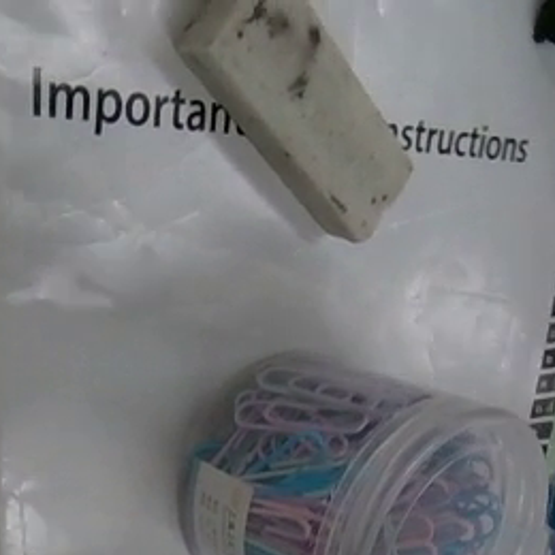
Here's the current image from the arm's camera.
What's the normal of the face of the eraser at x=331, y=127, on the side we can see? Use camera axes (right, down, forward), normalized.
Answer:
(0.60, 0.26, -0.75)
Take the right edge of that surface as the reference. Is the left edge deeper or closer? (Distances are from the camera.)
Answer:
Closer.
